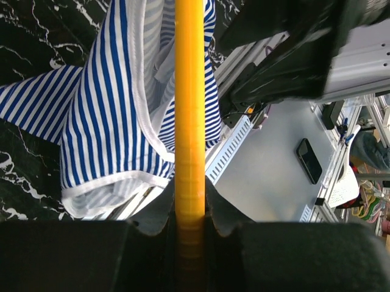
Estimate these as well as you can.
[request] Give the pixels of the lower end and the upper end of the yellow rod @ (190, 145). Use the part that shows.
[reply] (191, 289) and (188, 0)
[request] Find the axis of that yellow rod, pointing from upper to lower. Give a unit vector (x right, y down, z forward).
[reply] [0.01, 1.00, -0.04]
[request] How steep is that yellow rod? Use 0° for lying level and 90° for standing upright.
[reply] 3°.
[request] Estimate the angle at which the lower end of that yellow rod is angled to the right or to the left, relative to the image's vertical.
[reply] Right by 1°.
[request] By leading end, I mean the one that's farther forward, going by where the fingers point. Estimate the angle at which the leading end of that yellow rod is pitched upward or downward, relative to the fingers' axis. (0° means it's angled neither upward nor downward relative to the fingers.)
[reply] Up by 39°.
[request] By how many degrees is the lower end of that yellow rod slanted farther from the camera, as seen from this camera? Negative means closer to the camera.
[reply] -3
